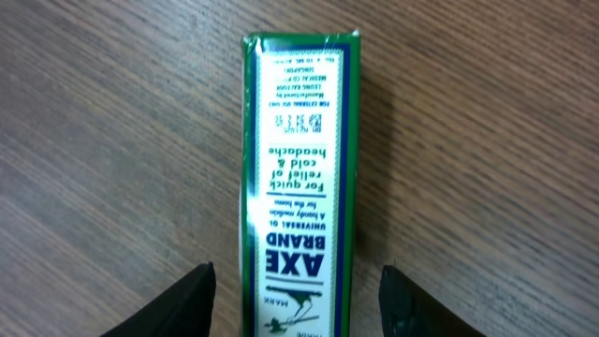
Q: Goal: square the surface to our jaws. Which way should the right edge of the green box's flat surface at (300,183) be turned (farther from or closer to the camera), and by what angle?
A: Turn it 7° farther from the camera.
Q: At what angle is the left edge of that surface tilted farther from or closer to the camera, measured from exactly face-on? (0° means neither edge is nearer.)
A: 7° farther.
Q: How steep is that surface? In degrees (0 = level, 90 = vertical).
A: 1°.
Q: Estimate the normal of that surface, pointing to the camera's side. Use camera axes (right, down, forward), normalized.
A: x=-0.13, y=0.07, z=-0.99
